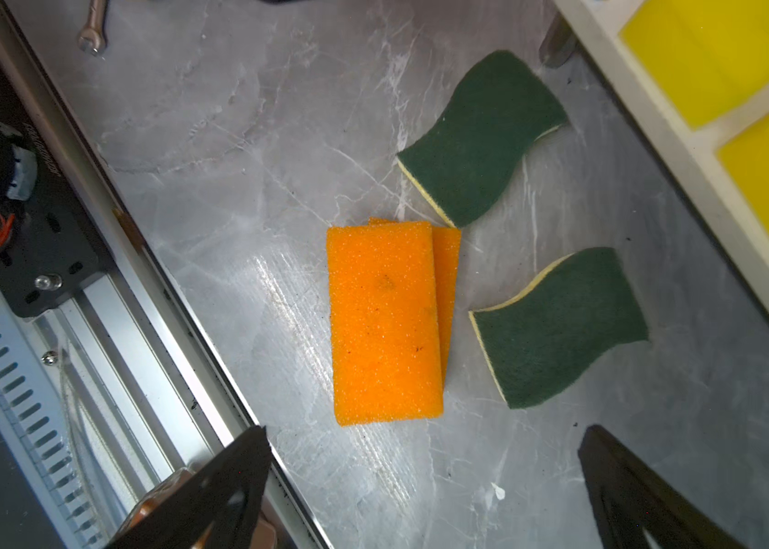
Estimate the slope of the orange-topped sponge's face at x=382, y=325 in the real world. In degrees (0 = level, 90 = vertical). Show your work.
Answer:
Normal (right, down, forward): x=-0.07, y=-0.06, z=-1.00
Up: x=-0.12, y=-0.03, z=-0.99
Result: 3°
